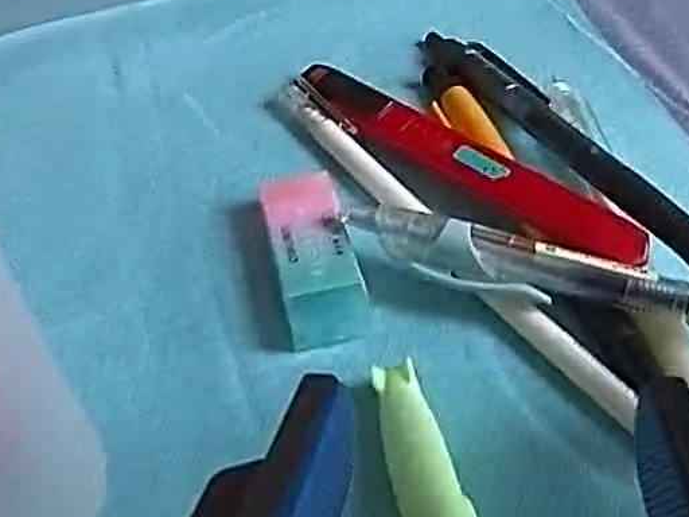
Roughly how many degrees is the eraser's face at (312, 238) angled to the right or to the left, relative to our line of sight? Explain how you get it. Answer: Normal (right, down, forward): x=-0.03, y=-0.64, z=-0.77
Result: left by 4 degrees
